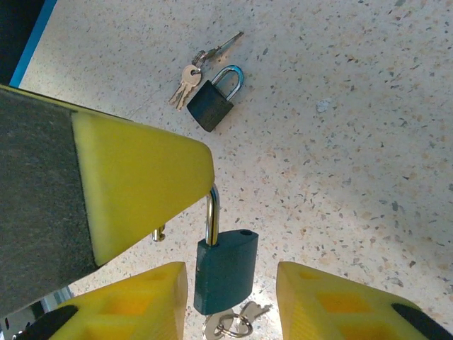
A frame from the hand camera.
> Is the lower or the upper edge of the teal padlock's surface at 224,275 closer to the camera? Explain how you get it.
Normal (right, down, forward): (0.28, 0.19, -0.94)
Result: upper
